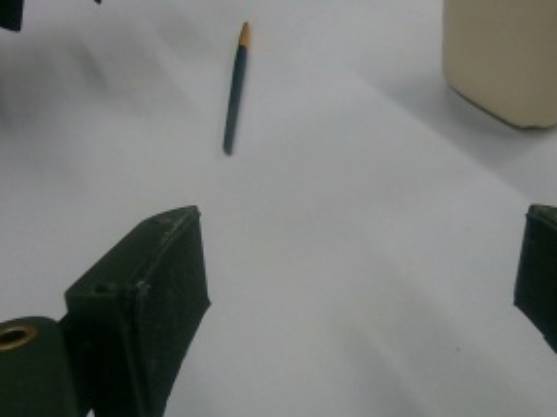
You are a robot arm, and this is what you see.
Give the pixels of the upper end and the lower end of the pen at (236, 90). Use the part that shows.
(247, 21) and (226, 154)

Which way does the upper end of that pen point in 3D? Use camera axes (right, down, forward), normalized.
x=0.05, y=-0.77, z=0.64

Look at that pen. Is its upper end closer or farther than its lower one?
farther

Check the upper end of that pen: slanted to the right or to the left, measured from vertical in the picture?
right

